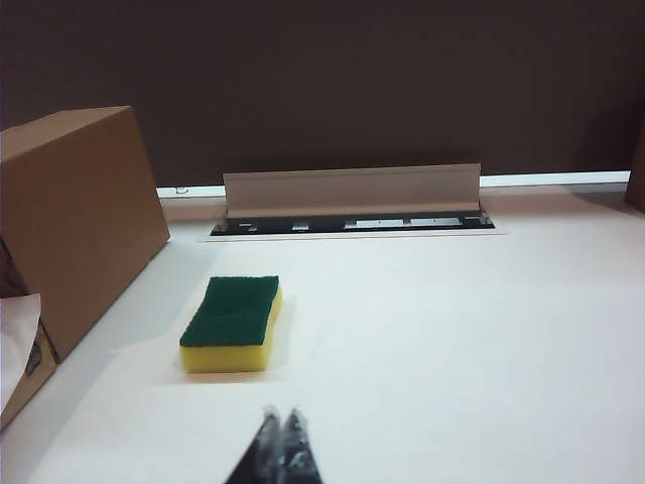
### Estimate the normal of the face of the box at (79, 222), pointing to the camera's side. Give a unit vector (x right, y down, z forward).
[0.99, -0.03, -0.15]

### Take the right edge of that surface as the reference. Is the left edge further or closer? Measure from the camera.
closer

